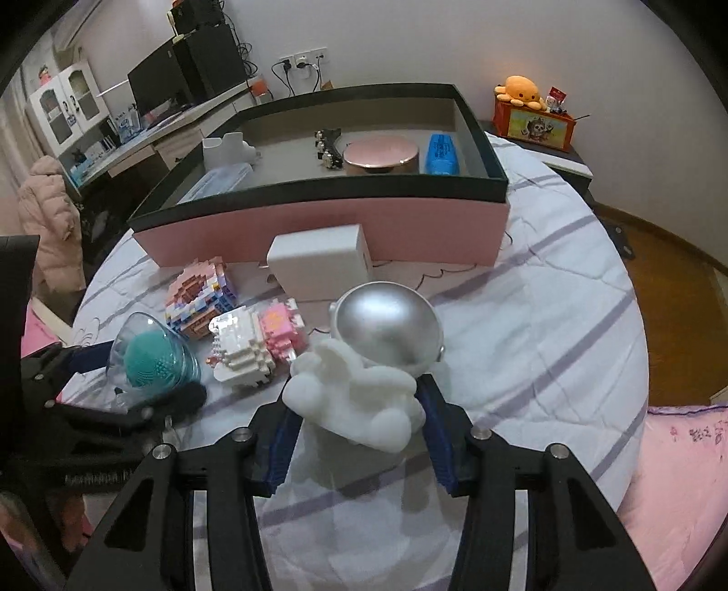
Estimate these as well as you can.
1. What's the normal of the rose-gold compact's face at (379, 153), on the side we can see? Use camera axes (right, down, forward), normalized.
x=-0.14, y=-0.52, z=-0.84
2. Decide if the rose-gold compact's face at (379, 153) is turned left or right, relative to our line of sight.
left
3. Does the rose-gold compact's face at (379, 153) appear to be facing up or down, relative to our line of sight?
up
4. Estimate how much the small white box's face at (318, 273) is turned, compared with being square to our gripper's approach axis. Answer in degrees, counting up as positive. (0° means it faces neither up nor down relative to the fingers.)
-35
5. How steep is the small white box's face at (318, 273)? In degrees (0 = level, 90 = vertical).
81 degrees
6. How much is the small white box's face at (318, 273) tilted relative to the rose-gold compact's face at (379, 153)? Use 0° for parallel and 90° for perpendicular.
77 degrees
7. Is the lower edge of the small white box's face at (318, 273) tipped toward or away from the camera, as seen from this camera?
away
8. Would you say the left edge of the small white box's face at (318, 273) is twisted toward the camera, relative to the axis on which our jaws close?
no
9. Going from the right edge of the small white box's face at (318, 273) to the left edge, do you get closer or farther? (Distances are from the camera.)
farther
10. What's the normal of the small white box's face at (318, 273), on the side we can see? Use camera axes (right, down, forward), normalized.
x=-0.14, y=0.71, z=-0.69
